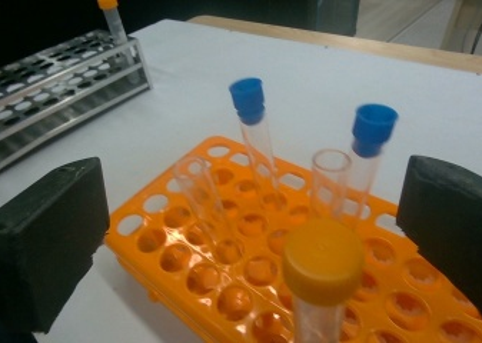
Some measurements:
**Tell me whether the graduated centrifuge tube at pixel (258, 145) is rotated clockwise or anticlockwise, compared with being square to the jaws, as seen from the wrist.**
anticlockwise

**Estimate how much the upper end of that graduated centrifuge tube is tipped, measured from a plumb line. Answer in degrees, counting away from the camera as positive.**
0

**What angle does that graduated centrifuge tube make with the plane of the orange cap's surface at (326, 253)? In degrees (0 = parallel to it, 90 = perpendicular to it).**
84 deg

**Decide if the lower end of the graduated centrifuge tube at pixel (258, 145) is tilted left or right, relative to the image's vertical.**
right

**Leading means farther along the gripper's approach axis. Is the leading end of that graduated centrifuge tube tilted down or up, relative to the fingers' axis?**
down

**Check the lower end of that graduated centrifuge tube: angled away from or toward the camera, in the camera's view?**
away

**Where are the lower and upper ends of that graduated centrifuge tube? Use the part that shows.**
(273, 210) and (243, 79)

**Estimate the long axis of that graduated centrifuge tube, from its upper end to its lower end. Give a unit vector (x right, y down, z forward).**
x=0.21, y=0.72, z=0.67

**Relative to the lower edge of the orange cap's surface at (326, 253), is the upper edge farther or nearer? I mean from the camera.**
farther

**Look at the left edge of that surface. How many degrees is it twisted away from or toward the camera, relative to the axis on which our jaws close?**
away by 8 deg

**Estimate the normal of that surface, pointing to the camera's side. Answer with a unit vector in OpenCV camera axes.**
x=-0.11, y=-0.76, z=-0.64

